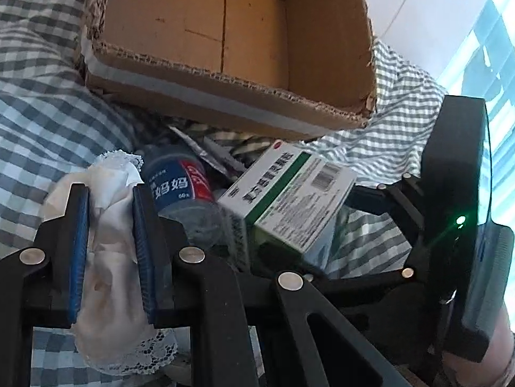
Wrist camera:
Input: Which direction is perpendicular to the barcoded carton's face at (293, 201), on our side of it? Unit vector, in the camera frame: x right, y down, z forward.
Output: x=-0.15, y=-0.60, z=-0.79
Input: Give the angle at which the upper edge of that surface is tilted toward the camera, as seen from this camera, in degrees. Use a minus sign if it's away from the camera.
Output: -35
